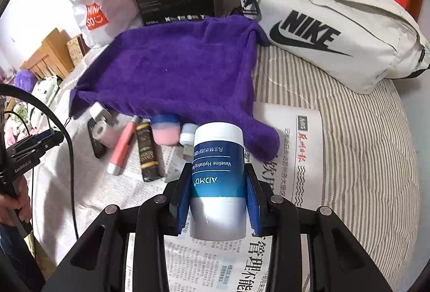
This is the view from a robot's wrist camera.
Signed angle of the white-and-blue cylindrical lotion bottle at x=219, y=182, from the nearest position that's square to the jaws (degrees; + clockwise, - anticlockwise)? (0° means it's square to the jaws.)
-3
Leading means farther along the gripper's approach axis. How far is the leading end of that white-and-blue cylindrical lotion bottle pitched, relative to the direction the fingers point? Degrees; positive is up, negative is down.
48
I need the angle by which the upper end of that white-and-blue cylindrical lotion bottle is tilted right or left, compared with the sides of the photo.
Left by 2°.
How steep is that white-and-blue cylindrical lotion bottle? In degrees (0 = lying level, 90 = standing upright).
3°.
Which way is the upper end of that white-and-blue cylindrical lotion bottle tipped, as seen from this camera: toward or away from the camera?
Away.
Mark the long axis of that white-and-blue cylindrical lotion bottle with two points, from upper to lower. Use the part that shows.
x=217, y=122 and x=221, y=240
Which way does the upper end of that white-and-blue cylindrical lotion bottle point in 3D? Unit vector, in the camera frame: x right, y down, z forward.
x=-0.03, y=-0.94, z=0.35
